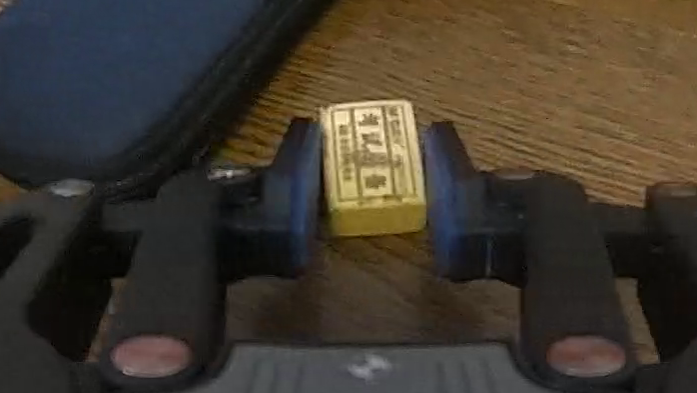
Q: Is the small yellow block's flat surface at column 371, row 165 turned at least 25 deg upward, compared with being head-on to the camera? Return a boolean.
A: True
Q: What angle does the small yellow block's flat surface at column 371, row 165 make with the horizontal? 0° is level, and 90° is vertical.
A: 2 deg
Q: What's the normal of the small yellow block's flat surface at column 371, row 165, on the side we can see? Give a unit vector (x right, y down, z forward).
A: [-0.04, -0.59, -0.81]
